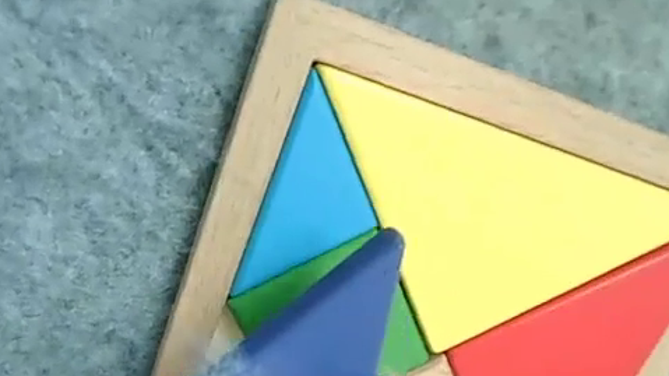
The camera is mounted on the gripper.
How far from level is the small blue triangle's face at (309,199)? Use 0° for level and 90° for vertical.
2 deg.
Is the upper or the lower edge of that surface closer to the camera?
The upper edge.
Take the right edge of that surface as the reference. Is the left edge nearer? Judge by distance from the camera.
Yep.
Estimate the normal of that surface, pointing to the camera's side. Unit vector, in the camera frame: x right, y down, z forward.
(0.23, 0.16, -0.96)
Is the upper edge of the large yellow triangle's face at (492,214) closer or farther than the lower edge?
Closer.
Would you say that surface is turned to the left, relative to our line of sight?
Nope.
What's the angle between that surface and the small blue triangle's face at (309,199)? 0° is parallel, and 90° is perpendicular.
2 deg.
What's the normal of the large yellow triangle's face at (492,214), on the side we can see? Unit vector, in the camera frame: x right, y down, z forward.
(0.26, 0.15, -0.95)
